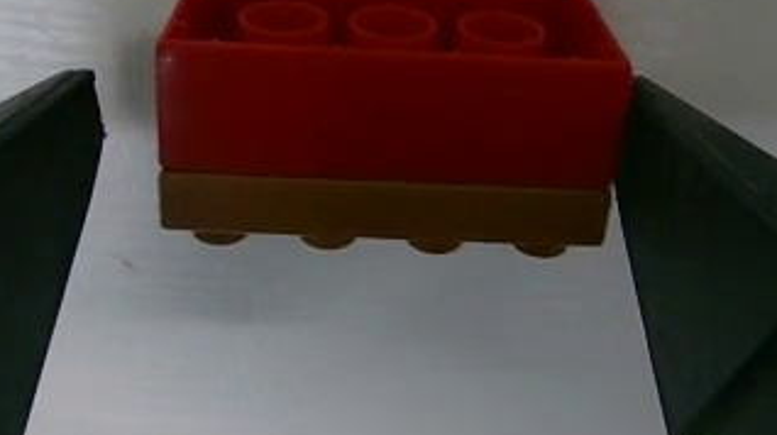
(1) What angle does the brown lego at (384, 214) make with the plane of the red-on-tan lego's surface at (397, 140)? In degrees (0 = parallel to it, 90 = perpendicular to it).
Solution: 0°
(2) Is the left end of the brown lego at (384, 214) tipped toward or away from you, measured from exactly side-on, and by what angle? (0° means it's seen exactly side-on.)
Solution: 4° toward me
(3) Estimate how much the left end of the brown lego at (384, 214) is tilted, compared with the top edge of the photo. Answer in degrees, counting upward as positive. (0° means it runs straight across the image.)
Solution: 3
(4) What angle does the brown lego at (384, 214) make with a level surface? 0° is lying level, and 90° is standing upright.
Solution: 1°
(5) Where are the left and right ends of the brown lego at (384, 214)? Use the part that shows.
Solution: (159, 203) and (609, 224)
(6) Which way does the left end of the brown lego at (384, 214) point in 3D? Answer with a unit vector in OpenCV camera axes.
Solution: x=-1.00, y=-0.04, z=-0.06
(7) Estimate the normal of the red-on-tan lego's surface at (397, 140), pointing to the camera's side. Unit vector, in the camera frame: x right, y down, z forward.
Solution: x=0.03, y=0.55, z=-0.83
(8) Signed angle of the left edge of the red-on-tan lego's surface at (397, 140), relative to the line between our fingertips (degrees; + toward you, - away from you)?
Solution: 2
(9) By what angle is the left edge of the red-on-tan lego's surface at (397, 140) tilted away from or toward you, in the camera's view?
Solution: 2° toward me
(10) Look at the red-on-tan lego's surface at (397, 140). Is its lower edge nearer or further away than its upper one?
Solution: further away
